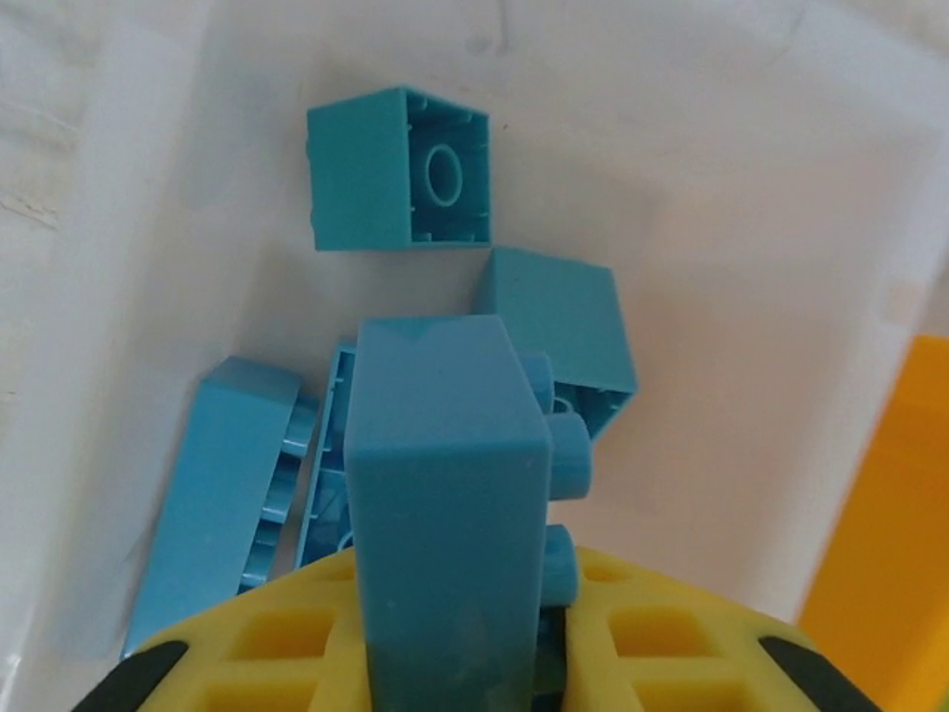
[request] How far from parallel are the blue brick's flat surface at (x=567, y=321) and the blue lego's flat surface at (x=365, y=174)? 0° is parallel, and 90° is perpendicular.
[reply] 72°
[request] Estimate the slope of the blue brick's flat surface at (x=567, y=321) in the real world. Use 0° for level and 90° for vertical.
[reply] 49°
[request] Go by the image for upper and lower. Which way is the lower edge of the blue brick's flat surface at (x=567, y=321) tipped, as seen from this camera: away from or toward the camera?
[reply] toward the camera
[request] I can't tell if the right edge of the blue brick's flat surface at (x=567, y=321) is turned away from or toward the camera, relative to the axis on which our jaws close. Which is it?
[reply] away from the camera
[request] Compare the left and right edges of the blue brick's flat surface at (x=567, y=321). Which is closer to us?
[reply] the left edge
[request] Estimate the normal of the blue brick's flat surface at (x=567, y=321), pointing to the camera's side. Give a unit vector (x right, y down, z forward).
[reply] x=0.31, y=-0.63, z=-0.71
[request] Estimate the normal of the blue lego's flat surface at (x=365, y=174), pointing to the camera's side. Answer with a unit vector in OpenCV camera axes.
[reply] x=-0.54, y=0.18, z=-0.82
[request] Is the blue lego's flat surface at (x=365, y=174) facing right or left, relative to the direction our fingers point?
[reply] left
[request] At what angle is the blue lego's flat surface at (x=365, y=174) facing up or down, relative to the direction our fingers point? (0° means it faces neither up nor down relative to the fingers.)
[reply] 14° up
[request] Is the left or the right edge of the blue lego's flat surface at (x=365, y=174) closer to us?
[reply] the right edge
